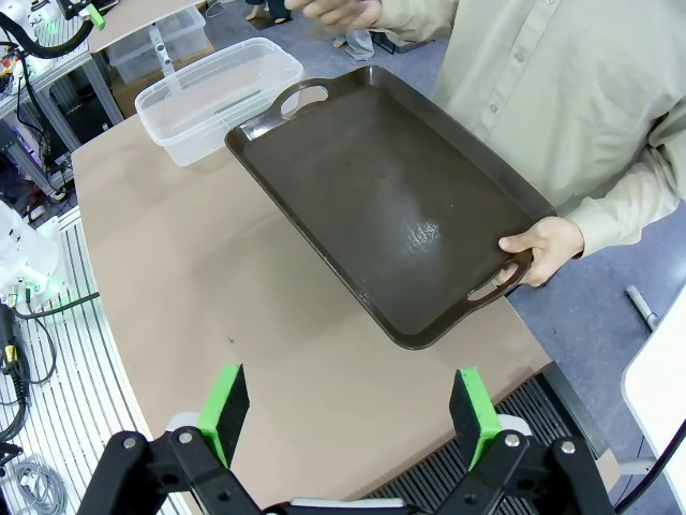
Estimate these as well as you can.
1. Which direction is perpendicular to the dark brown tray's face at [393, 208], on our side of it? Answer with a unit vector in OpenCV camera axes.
x=0.03, y=-0.45, z=-0.89
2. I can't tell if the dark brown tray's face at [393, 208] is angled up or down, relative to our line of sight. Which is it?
Up
